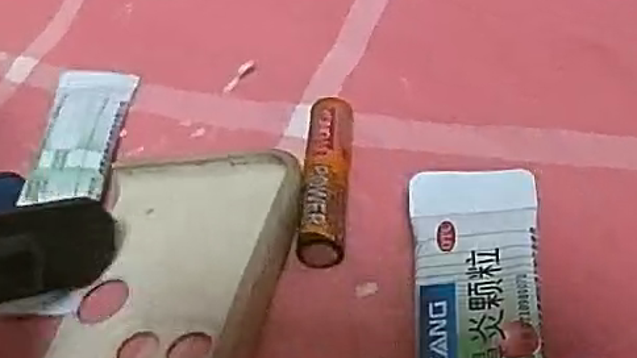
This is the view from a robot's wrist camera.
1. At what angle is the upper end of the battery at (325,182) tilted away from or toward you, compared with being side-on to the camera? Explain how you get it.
Ends: upper (330,97); lower (321,268)
Axis, lower to upper (right, down, forward): (0.04, -0.69, 0.72)
Result: away by 46°
